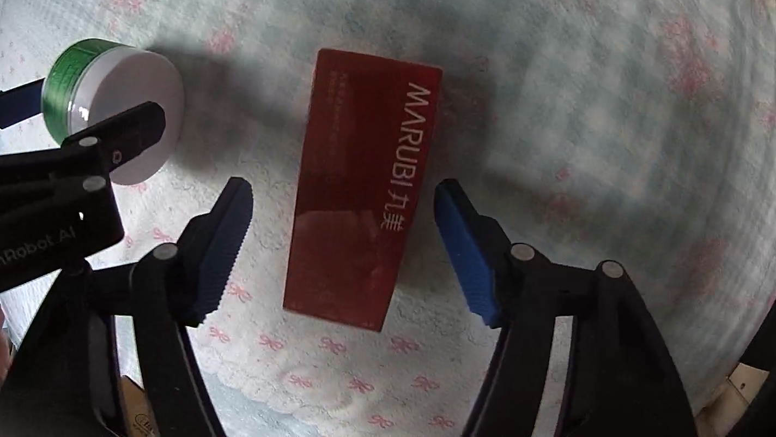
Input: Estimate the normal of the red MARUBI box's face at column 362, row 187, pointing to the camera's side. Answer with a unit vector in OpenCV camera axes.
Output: [-0.07, 0.36, -0.93]
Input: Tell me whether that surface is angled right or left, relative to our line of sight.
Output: left
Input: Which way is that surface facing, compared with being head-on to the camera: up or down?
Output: down
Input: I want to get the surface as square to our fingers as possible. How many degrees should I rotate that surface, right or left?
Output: turn it right by 13°
